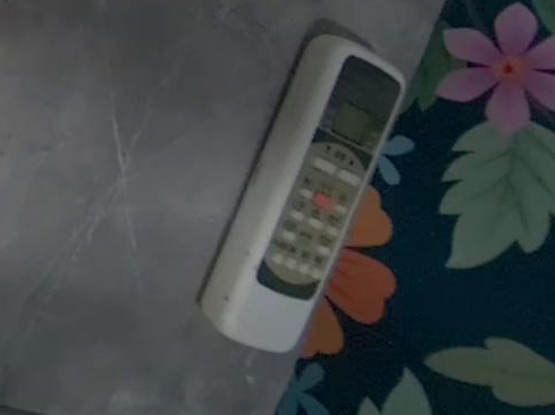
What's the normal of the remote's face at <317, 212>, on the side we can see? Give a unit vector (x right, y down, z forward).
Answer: x=0.78, y=0.36, z=-0.52
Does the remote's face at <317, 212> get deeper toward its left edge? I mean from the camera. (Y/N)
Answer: N
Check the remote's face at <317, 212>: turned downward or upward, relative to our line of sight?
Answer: down
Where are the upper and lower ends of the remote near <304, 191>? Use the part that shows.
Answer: <364, 33> and <244, 348>
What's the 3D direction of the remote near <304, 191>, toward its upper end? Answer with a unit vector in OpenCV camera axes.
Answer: x=0.38, y=-0.92, z=-0.05
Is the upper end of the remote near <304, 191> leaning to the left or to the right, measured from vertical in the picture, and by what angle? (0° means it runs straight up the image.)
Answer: 21 degrees right
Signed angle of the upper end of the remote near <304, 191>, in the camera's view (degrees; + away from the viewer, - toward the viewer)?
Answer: -2
